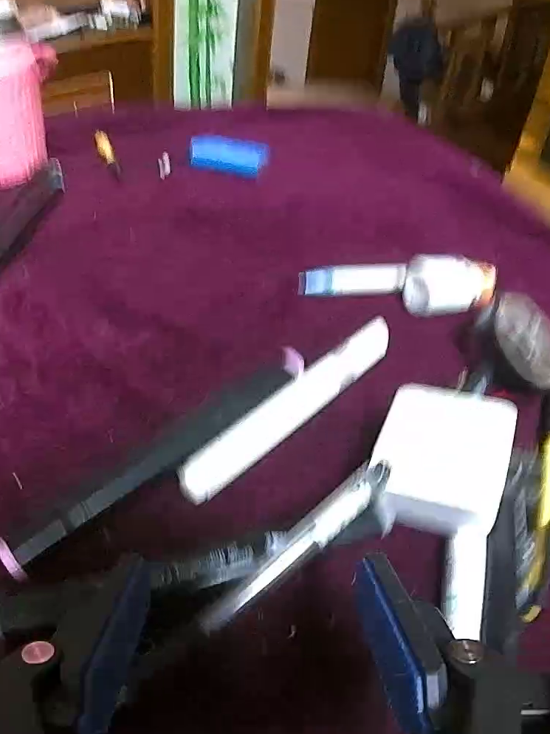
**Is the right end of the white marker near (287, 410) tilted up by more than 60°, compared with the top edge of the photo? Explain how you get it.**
Ends: right (390, 327); left (183, 493)
Result: no

